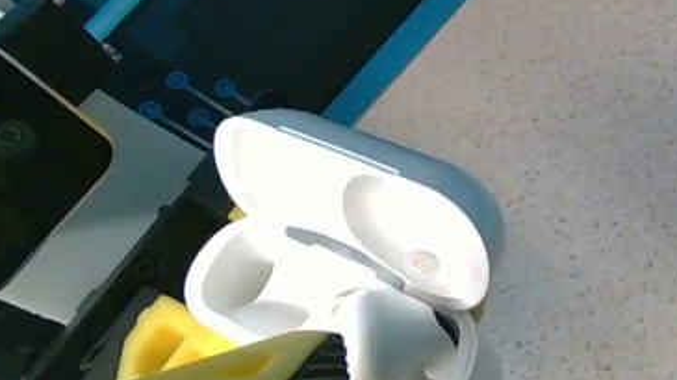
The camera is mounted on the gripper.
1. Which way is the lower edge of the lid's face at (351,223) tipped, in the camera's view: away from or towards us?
Away from us
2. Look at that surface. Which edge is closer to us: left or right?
The right edge
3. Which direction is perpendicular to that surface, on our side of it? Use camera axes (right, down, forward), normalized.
(-0.70, 0.38, -0.60)
